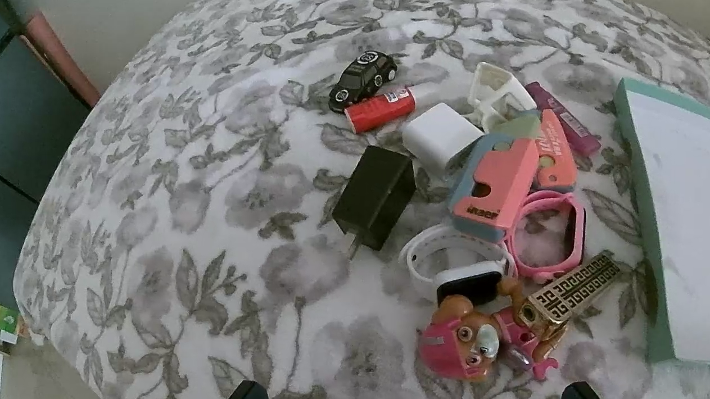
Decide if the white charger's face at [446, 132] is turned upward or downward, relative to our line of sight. up
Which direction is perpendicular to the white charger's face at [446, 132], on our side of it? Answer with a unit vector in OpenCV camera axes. [-0.22, -0.48, -0.85]
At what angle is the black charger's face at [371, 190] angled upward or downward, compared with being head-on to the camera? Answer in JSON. {"direction": "up", "degrees": 27}
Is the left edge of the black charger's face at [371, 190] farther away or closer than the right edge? farther away
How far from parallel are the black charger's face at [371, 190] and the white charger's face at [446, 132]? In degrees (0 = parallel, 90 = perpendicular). 4 degrees
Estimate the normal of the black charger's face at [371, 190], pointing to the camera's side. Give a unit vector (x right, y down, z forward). [-0.26, -0.42, -0.87]
